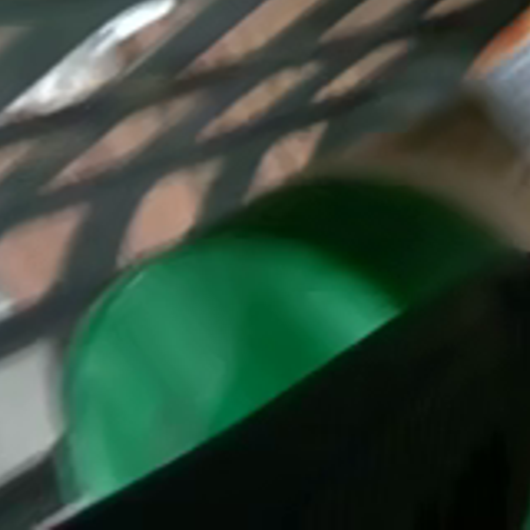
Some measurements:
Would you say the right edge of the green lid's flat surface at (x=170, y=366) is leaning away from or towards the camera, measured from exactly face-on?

towards

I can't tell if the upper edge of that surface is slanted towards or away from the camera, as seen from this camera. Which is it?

towards

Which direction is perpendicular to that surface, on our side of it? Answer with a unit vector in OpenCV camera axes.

[-0.66, 0.33, -0.67]

